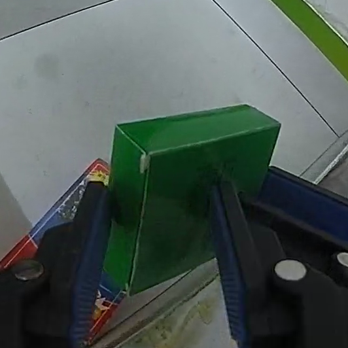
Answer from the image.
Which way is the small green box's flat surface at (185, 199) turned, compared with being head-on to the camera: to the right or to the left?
to the right
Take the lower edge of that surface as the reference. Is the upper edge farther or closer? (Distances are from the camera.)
closer
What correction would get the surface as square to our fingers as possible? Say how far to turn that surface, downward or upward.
turn it 7 deg upward
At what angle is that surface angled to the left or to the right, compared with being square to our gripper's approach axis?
36 deg to the right
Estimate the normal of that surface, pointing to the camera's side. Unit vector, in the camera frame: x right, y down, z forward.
x=0.60, y=0.45, z=-0.66
